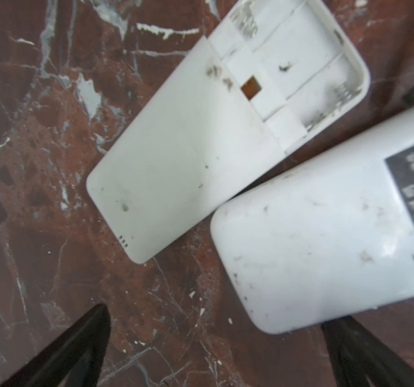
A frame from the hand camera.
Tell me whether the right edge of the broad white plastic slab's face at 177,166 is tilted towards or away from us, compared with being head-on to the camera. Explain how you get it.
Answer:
Normal (right, down, forward): x=-0.35, y=0.25, z=-0.90
Result: Towards us.
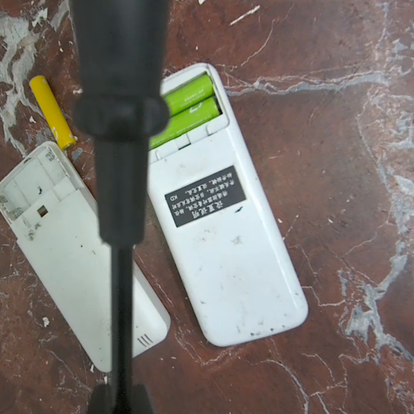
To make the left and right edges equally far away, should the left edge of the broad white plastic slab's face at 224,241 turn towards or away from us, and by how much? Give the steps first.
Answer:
Normal (right, down, forward): x=-0.06, y=0.10, z=-0.99
Result: 0 deg.
